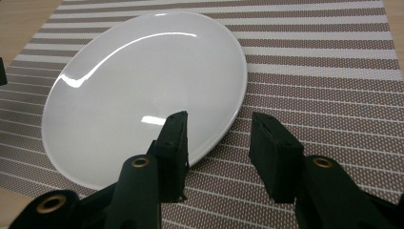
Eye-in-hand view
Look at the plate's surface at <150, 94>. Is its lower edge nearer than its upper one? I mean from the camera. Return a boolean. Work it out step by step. Normal (right, down, forward): [-0.22, -0.50, -0.84]
Result: true
